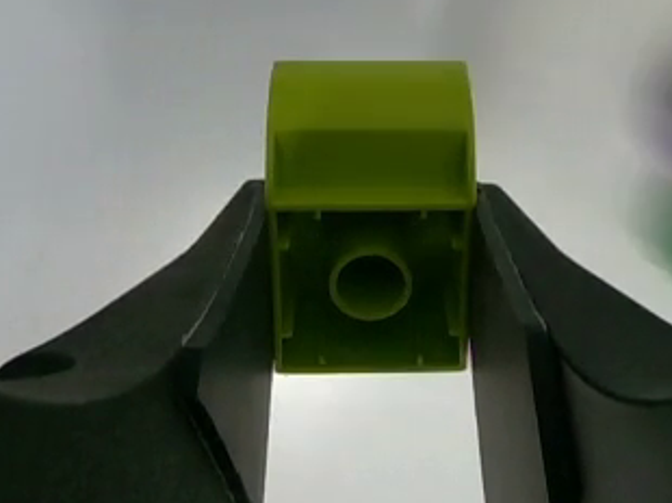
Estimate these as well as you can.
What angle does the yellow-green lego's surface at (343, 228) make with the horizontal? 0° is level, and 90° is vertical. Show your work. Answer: Normal (right, down, forward): (0.03, 0.29, -0.96)
Up: (0.04, 0.38, -0.92)
Result: 6 degrees
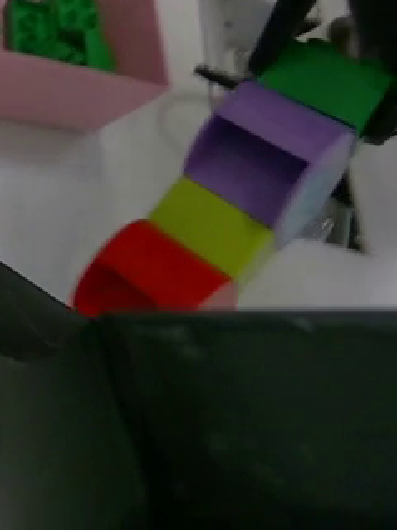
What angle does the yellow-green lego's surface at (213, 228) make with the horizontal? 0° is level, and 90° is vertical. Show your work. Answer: Normal (right, down, forward): (-0.09, -0.16, -0.98)
Up: (0.70, -0.19, -0.69)
Result: 50 degrees
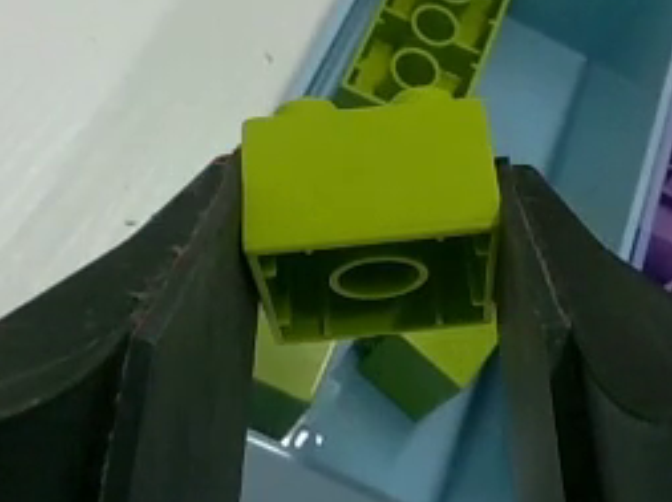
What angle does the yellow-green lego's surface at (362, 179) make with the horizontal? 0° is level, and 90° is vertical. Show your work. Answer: Normal (right, down, forward): (-0.10, -0.45, -0.89)
Up: (0.22, -0.35, -0.91)
Result: 19 degrees
